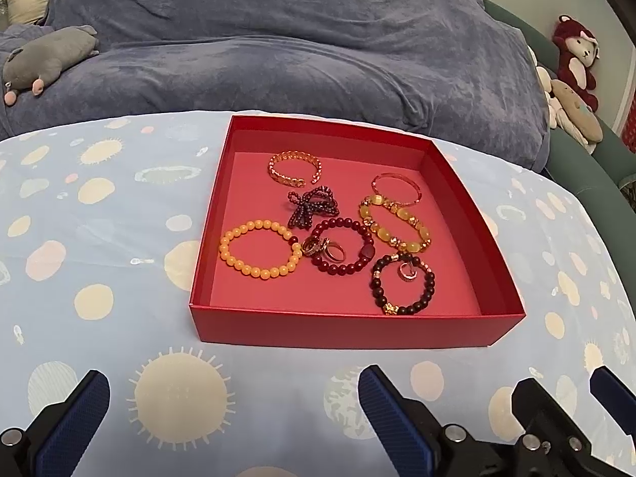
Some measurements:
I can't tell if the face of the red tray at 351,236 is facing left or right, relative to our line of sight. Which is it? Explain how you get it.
Normal (right, down, forward): (0.17, -0.68, -0.72)
Result: Right
